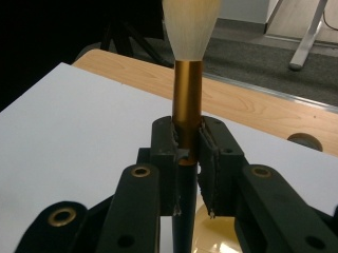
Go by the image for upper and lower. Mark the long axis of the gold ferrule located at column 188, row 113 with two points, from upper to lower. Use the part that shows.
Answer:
column 187, row 61 and column 188, row 165
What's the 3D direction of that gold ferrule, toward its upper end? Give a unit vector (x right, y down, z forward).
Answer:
(-0.03, -0.97, -0.23)
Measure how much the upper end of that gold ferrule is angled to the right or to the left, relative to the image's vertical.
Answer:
1 degree left
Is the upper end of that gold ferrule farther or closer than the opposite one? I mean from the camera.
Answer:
closer
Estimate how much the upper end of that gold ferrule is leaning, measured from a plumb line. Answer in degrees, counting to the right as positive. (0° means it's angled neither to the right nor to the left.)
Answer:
9
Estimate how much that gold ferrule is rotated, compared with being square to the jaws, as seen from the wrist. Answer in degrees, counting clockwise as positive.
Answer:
-2
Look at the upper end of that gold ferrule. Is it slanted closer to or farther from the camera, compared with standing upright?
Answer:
farther
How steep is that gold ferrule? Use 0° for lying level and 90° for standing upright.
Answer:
50 degrees
